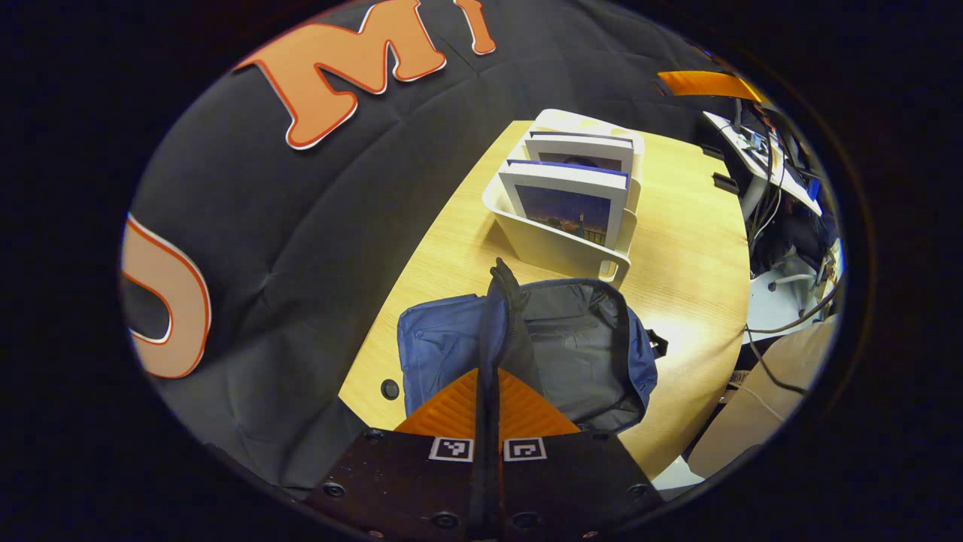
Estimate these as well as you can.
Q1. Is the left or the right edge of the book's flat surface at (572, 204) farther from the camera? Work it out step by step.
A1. Normal (right, down, forward): (-0.47, 0.85, -0.25)
Result: The left edge.

